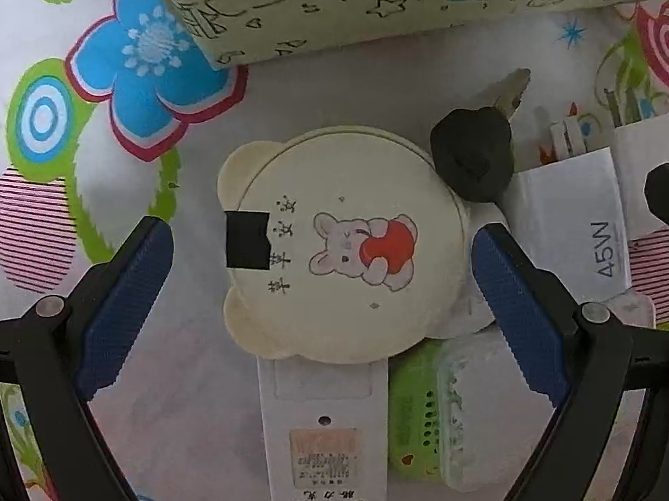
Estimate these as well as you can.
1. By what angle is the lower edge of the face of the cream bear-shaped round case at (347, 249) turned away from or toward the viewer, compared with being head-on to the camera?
3 degrees away.
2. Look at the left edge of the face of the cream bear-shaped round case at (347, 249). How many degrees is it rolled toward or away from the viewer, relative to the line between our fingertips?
3 degrees away.
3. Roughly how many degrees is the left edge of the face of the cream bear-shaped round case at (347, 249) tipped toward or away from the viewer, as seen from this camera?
2 degrees toward.
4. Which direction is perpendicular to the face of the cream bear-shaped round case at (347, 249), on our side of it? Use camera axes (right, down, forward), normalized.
[0.00, 0.06, -1.00]
